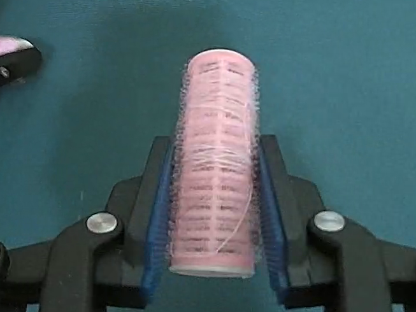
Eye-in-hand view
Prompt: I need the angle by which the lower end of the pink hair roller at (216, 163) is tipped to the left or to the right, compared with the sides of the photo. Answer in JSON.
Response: {"direction": "left", "degrees": 2}

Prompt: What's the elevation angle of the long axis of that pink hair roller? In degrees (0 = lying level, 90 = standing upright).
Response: 6°.

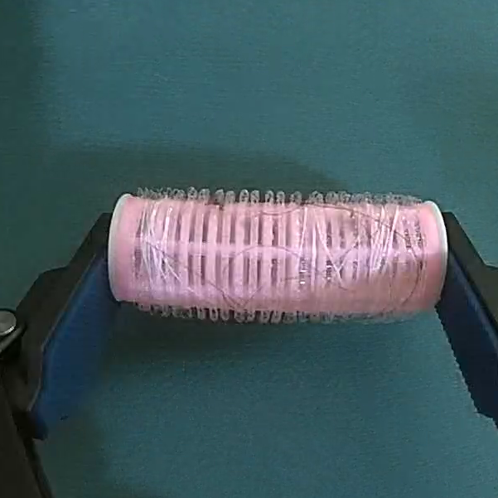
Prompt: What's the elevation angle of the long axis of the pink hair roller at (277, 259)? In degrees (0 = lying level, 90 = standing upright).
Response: 4°.

